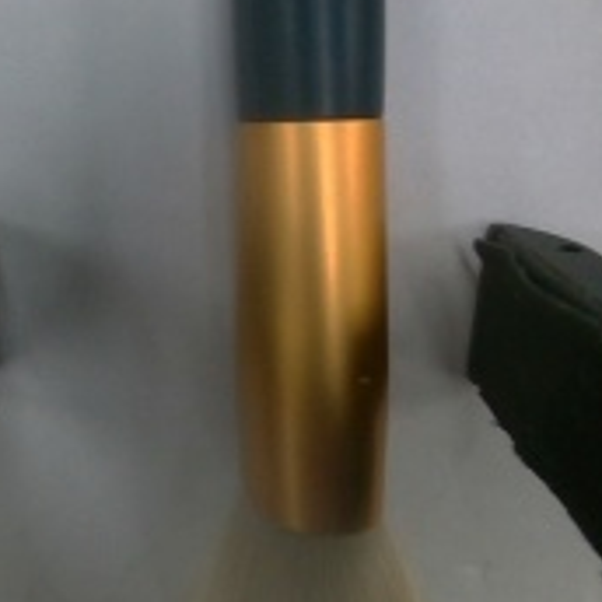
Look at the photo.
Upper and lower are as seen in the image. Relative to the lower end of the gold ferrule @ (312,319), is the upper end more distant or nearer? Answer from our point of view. nearer
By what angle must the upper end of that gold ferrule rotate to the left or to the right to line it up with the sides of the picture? turn it right by 2 deg
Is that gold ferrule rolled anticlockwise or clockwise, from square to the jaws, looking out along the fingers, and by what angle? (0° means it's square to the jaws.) anticlockwise by 4 deg
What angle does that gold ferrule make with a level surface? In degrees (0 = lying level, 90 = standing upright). 5 deg
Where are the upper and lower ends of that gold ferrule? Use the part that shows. (304,120) and (320,531)
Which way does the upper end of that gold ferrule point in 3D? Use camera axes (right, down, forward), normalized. x=-0.03, y=-0.97, z=-0.23
